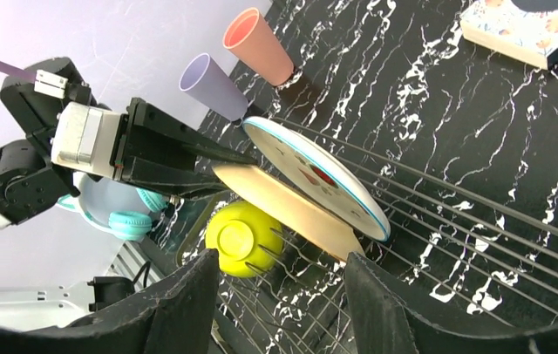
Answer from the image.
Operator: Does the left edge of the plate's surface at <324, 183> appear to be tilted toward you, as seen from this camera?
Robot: no
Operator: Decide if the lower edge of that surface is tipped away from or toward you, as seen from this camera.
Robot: away from me
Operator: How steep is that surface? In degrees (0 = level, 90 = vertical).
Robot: 80 deg
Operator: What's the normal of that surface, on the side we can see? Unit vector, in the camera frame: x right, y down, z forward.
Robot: [-0.65, 0.74, -0.18]
